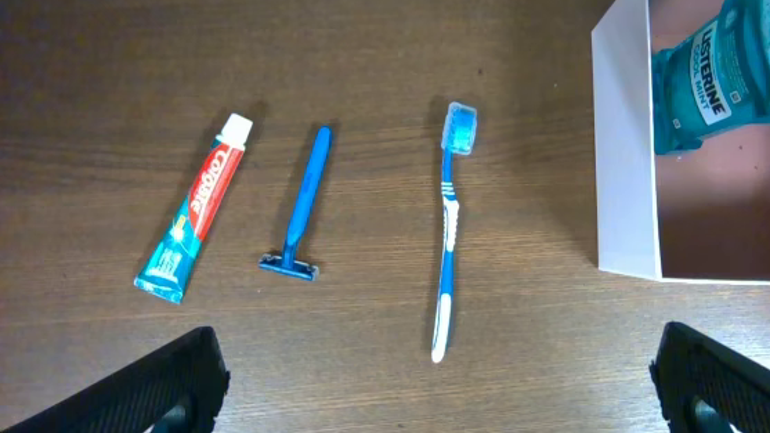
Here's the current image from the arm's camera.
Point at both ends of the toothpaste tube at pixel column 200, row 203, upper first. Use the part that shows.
column 243, row 117 and column 154, row 296
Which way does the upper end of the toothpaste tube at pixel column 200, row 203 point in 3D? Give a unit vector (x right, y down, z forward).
[0.42, -0.90, -0.04]
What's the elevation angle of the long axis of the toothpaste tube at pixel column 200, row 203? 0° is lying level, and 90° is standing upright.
3°.
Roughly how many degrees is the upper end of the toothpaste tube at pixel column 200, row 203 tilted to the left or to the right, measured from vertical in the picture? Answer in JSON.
{"direction": "right", "degrees": 27}
